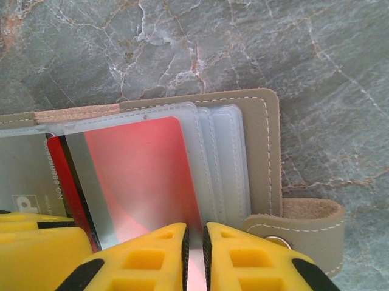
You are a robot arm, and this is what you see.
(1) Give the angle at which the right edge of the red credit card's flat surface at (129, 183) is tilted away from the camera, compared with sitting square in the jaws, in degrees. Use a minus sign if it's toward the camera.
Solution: -11
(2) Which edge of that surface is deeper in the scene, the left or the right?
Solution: left
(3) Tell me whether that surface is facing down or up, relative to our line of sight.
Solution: down
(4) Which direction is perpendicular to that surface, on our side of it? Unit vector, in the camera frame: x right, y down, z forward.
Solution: (-0.21, 0.27, -0.94)
